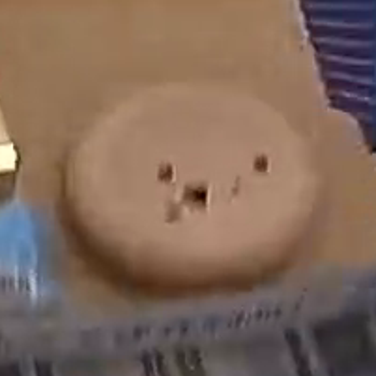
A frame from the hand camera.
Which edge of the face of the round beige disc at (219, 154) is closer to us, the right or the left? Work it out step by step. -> Normal (right, down, forward): (0.17, -0.53, -0.83)
Result: the left edge
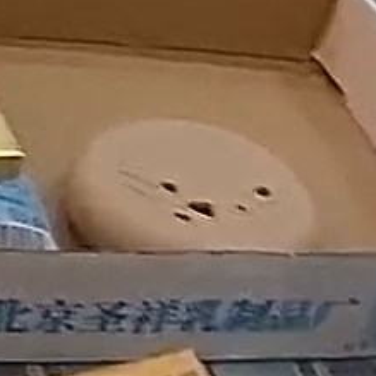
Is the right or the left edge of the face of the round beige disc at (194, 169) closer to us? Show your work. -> Normal (right, down, forward): (0.26, -0.79, -0.55)
Result: the left edge
